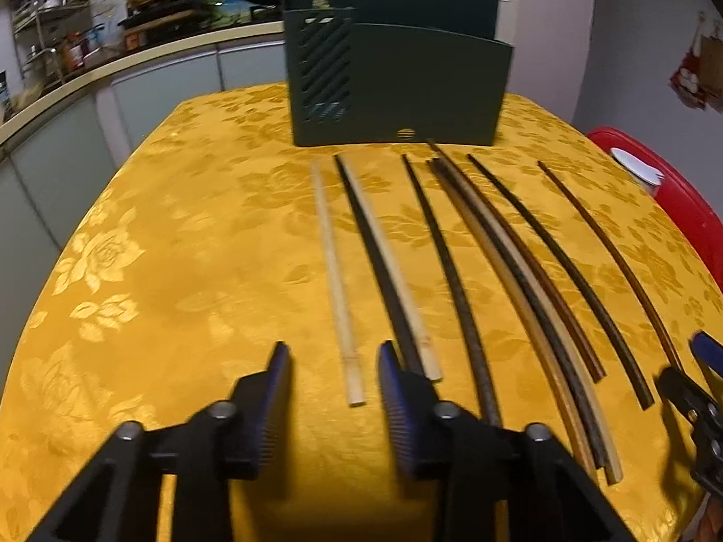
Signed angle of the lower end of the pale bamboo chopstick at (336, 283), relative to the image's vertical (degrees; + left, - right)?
-10
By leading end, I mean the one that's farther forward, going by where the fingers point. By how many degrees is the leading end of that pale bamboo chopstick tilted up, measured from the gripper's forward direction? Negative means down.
32
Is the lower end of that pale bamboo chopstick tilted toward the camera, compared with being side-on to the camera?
yep
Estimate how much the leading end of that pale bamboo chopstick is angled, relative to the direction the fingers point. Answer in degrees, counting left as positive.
8
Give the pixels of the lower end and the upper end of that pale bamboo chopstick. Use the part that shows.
(358, 405) and (313, 161)
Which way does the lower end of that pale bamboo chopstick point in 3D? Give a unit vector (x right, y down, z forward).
[0.19, 0.72, -0.66]
